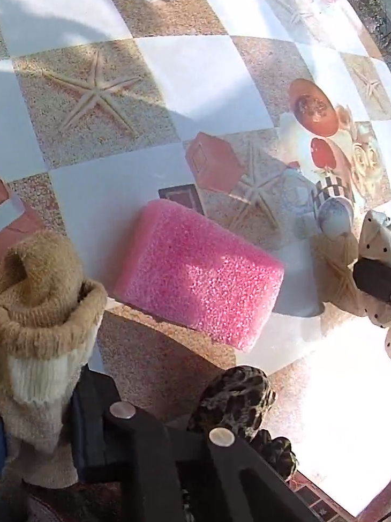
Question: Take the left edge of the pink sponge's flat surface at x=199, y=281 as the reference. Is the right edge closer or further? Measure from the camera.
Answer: further

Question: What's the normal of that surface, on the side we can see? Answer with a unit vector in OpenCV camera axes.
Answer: x=0.45, y=0.04, z=-0.89

